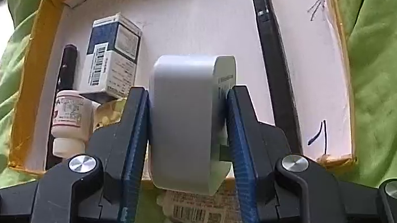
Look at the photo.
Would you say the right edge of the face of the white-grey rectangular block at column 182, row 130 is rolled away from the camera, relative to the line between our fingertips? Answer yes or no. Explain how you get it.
Normal (right, down, forward): [-0.25, 0.12, -0.96]
Line between the fingertips: [1.00, 0.00, 0.05]
Result: No
